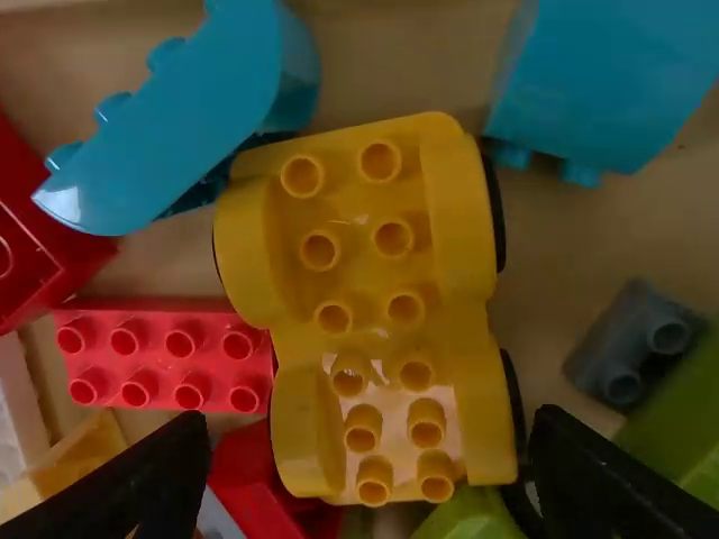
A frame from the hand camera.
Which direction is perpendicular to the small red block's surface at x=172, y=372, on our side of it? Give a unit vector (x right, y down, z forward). (-0.14, 0.23, -0.96)
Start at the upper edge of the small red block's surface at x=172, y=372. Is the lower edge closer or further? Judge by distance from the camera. Further.
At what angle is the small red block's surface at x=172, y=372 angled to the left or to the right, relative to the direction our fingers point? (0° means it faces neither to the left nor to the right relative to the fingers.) Left by 7°.
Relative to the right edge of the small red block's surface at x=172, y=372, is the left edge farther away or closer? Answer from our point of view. Farther away.
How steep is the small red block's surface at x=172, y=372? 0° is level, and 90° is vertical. 3°.
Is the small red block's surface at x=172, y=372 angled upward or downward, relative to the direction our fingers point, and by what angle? Up by 12°.
